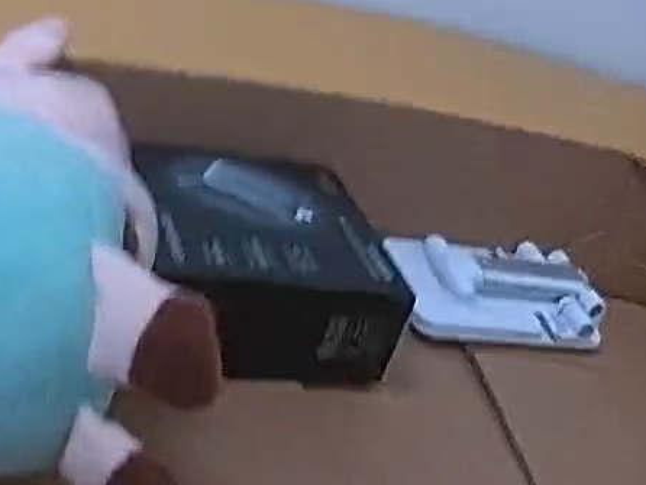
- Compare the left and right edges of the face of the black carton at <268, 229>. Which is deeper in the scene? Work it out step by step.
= Normal (right, down, forward): x=0.29, y=-0.83, z=-0.47
Result: The right edge.
